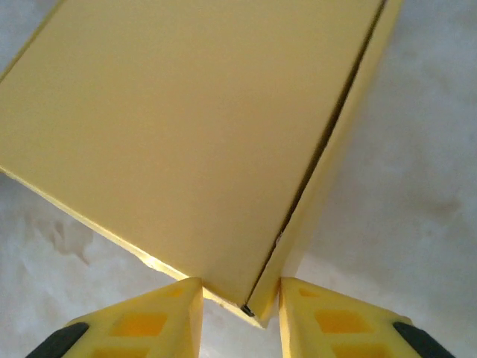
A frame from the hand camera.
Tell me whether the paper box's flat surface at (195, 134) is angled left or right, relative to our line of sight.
left
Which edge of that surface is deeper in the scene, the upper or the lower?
upper
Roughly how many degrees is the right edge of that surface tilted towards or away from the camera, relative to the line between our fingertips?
towards by 12°
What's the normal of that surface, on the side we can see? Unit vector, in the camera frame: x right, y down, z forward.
x=-0.21, y=-0.34, z=-0.92
